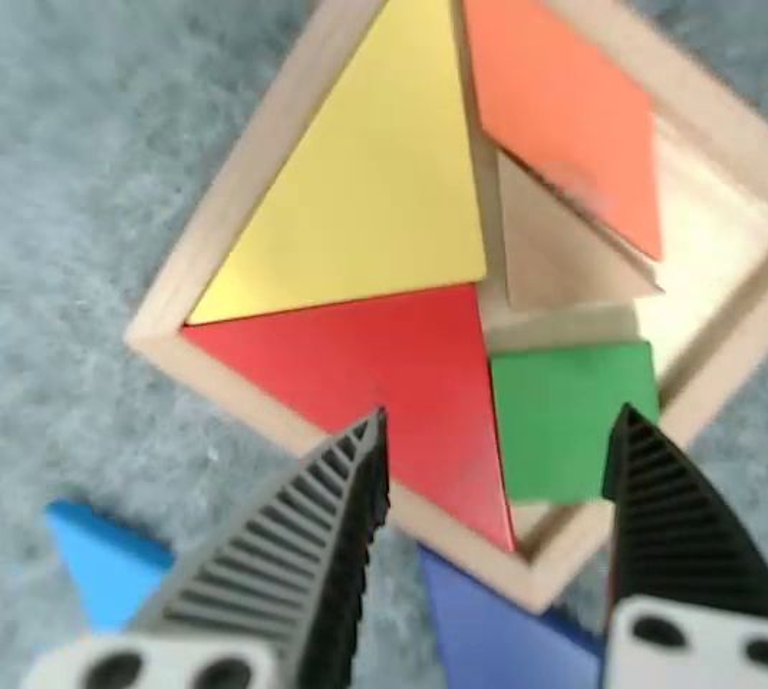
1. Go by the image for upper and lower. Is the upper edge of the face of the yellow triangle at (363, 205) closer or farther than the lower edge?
closer
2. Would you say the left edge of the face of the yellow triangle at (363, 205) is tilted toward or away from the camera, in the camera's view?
away
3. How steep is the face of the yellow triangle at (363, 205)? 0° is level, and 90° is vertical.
7°
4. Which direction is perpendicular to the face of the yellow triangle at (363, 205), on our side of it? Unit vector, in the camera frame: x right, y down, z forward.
[-0.19, 0.42, -0.89]
